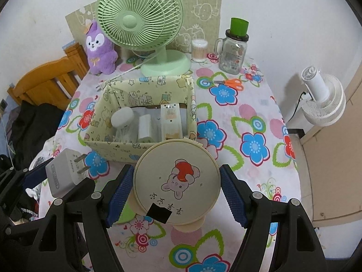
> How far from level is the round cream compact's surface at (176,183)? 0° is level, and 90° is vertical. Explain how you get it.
Normal (right, down, forward): x=0.01, y=-0.25, z=-0.97
Up: x=-0.03, y=-0.47, z=-0.88
Result: 14°
